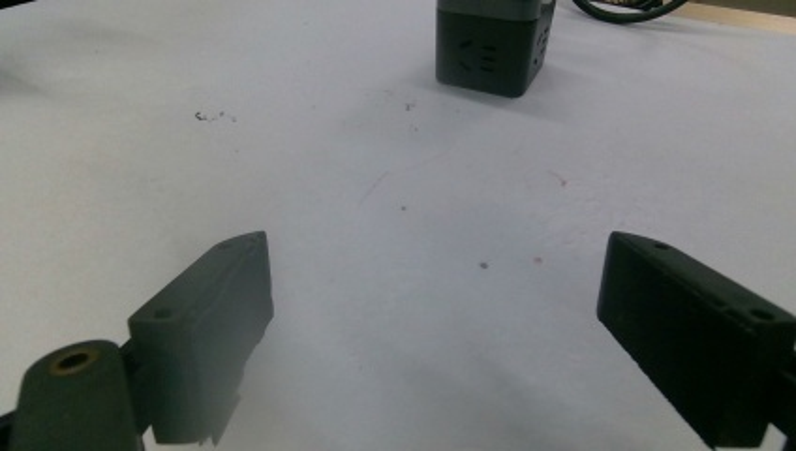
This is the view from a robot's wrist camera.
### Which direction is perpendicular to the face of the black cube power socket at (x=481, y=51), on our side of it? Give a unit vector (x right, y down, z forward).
[-0.47, 0.65, -0.59]

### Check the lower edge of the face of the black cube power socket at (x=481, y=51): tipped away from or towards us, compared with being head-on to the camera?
Away

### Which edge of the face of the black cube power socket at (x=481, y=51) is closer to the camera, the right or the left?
Right

